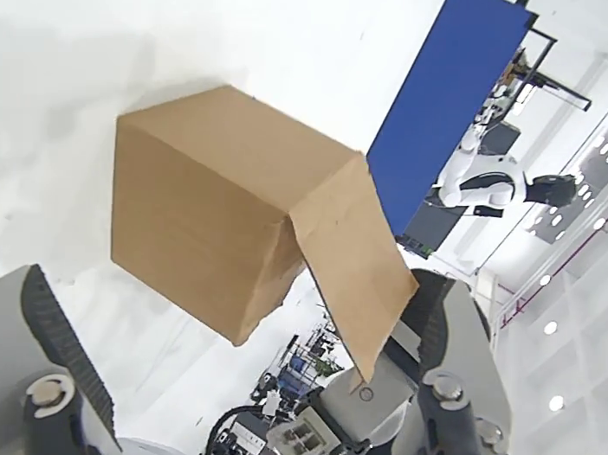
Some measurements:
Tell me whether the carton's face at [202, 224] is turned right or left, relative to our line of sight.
left
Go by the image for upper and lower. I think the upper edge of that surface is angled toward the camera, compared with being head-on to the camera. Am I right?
yes
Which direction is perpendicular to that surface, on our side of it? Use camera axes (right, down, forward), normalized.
[-0.42, 0.39, -0.82]
